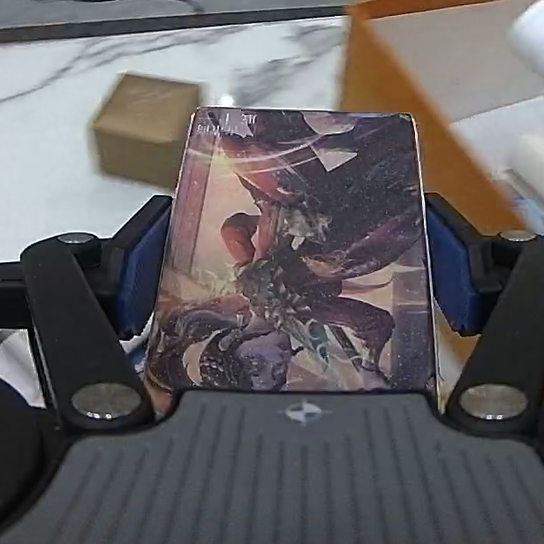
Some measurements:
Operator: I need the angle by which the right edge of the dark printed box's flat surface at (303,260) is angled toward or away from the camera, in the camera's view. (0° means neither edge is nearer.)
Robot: toward the camera by 1°
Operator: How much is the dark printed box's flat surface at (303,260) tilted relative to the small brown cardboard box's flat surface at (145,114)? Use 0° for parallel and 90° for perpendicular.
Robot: 8°
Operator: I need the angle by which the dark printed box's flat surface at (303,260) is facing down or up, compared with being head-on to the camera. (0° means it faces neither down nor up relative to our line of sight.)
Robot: up by 27°
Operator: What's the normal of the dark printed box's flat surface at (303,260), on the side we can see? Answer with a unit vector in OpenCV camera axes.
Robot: [-0.06, -0.45, -0.89]
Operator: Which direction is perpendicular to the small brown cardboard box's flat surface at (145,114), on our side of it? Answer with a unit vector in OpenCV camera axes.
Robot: [0.00, -0.55, -0.83]
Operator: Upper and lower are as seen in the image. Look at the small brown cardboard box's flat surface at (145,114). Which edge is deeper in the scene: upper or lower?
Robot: the upper edge
